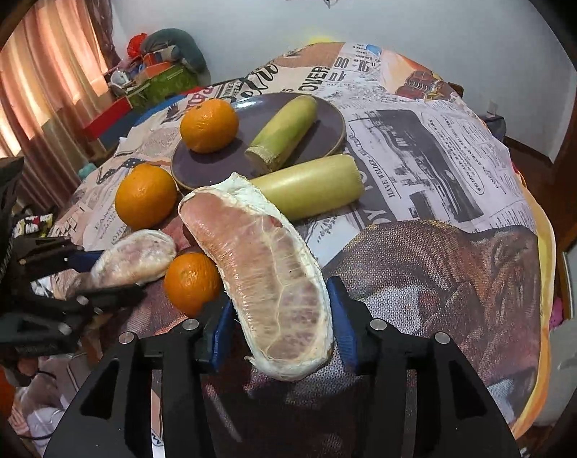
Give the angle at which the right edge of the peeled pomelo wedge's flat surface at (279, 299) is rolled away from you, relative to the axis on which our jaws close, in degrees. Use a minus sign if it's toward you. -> 11
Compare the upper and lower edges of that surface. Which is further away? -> The upper edge
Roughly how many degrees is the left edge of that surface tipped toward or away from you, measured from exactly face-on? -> Toward me by 11 degrees
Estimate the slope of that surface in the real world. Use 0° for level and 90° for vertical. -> 19 degrees
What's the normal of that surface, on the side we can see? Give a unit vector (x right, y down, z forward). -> (0.21, -0.59, -0.78)
